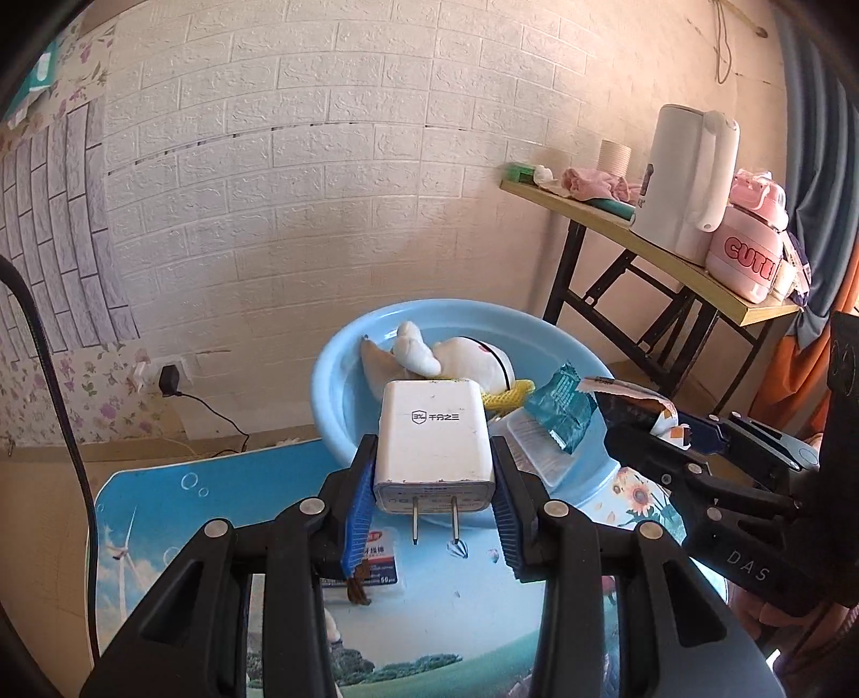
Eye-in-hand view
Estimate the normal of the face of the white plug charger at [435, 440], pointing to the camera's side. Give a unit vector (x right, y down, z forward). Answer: [0.03, -0.71, -0.70]
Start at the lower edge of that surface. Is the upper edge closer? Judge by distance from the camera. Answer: no
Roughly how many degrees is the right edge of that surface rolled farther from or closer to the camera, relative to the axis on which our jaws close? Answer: 1° farther
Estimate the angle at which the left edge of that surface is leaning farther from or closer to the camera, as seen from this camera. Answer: 3° closer
